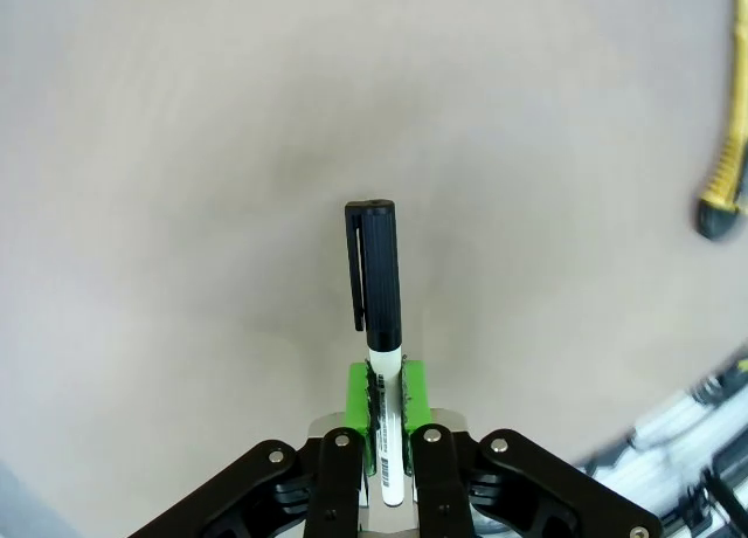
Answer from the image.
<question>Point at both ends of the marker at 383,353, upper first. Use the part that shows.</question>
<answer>368,200 and 397,505</answer>
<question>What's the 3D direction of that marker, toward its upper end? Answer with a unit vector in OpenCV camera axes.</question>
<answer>(-0.09, -0.96, -0.27)</answer>
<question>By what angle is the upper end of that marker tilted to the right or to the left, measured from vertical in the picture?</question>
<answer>To the left by 5°</answer>
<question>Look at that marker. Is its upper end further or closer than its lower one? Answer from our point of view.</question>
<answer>Closer</answer>
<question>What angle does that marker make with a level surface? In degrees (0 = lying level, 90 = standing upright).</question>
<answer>7°</answer>
